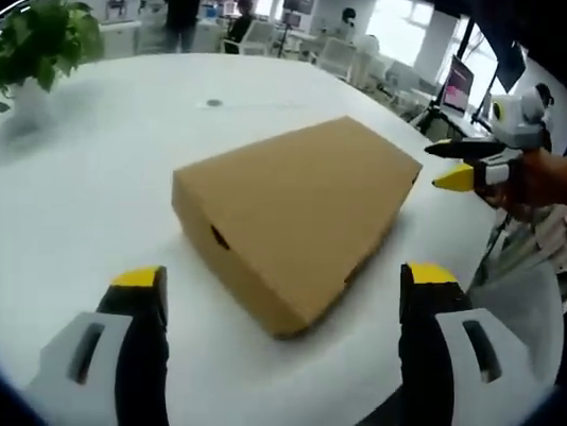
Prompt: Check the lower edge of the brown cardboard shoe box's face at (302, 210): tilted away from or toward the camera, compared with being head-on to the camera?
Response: toward

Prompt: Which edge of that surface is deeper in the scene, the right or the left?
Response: right

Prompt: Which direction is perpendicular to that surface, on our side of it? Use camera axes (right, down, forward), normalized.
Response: (0.24, -0.62, -0.74)

